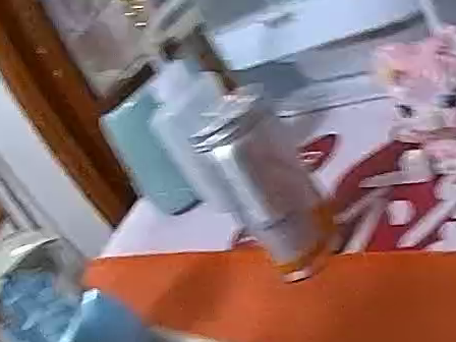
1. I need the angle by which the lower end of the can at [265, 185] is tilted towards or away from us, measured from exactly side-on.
18 degrees away from us
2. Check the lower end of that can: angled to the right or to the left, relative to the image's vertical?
To the right
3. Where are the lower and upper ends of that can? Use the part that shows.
[316, 268] and [219, 100]
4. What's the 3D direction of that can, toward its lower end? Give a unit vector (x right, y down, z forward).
(0.55, 0.80, 0.25)
